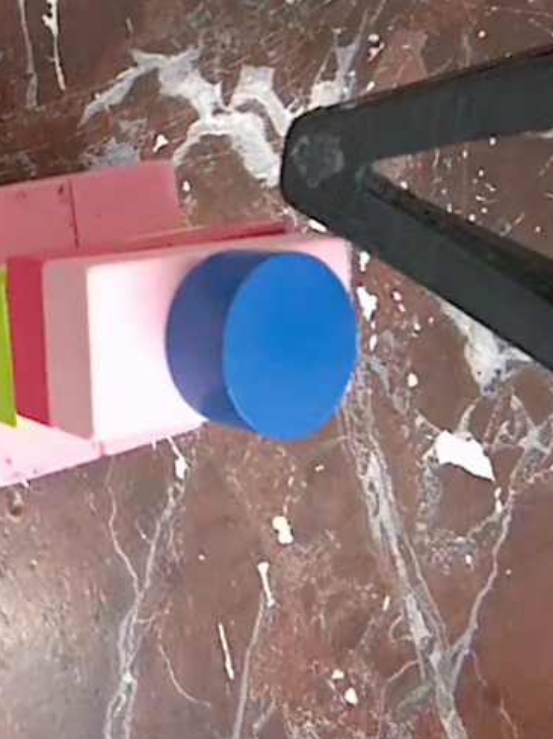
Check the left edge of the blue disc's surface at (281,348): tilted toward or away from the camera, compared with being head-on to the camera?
Toward the camera.
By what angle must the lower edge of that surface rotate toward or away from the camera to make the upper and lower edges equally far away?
Turn it 8 degrees toward the camera.
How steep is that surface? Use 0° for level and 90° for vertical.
2 degrees.
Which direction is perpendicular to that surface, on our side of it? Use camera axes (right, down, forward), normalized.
[0.67, 0.12, -0.74]
